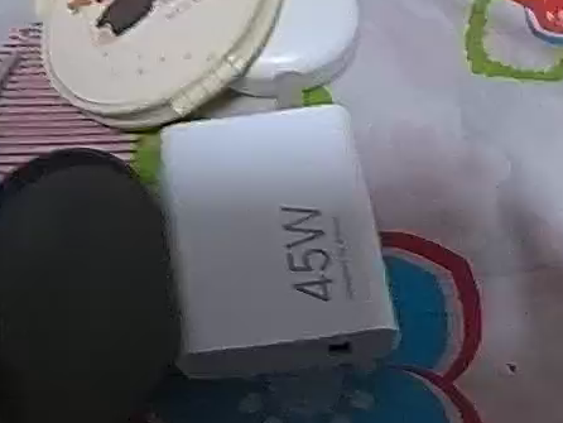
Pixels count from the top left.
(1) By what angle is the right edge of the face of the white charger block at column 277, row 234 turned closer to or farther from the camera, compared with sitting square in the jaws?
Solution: 2 degrees closer.
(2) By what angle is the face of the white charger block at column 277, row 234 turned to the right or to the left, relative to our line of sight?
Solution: 4 degrees left.
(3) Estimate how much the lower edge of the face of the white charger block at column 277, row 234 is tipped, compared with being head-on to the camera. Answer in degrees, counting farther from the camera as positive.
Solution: -23
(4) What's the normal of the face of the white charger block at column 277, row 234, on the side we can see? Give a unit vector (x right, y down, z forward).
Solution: [-0.06, -0.41, -0.91]
